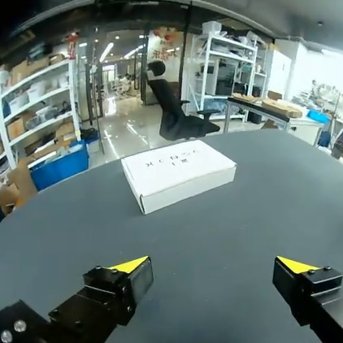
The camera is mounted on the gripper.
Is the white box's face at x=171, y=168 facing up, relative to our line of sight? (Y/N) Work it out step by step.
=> Normal (right, down, forward): (-0.04, -0.84, -0.54)
Result: Y
